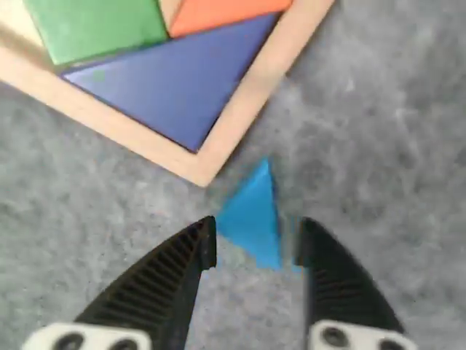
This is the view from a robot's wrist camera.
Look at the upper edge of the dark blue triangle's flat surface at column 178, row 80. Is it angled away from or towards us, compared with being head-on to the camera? Towards
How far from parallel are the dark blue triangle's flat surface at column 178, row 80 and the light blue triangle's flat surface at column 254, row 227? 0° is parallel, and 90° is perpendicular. 3°
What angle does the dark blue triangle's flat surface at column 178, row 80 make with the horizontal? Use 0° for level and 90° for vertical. 3°
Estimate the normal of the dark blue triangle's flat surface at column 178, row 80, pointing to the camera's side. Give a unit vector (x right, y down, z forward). (0.01, 0.43, -0.90)
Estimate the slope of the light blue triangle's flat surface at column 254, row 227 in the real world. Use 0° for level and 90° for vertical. 1°
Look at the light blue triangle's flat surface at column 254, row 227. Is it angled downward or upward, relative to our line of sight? Down
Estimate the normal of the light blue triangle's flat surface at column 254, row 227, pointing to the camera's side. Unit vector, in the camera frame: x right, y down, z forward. (-0.04, 0.42, -0.91)
